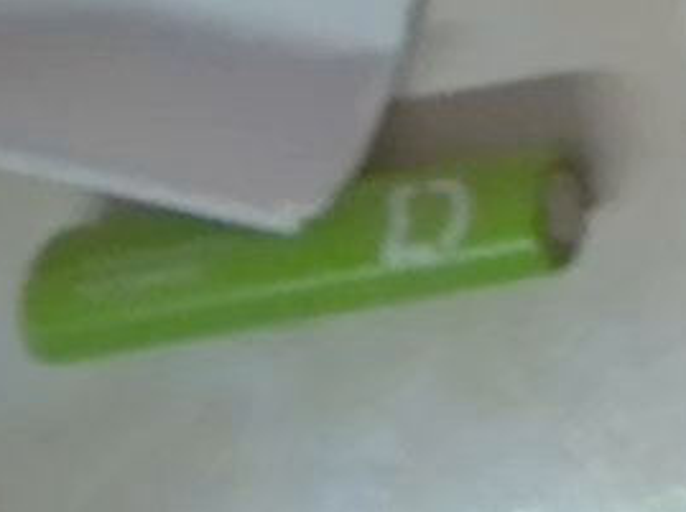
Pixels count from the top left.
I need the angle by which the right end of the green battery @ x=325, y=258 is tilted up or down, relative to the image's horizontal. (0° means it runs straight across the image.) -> Up by 12°
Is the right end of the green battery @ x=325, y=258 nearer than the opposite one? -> Yes
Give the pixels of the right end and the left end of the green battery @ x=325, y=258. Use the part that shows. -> x=590, y=202 and x=17, y=323
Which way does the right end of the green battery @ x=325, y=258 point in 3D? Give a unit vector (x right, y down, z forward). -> [0.87, -0.08, -0.49]
